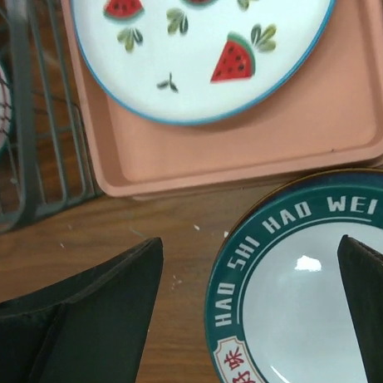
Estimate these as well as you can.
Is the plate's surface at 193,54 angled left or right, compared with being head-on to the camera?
left
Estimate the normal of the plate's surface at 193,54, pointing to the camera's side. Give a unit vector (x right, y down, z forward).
(-0.47, -0.01, -0.89)
